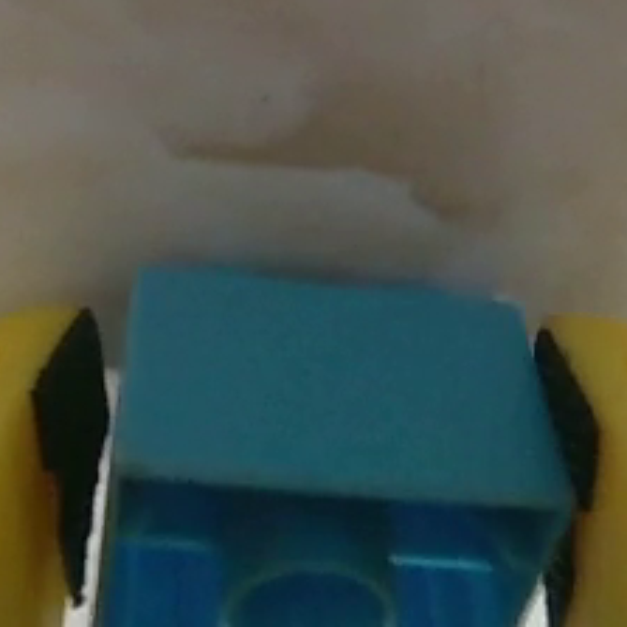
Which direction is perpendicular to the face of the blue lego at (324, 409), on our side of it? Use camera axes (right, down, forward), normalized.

(0.13, -0.66, -0.74)

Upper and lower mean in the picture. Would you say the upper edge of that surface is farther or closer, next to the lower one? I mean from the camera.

Farther.

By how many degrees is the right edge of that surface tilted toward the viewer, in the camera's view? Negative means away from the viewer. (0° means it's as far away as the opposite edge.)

-10

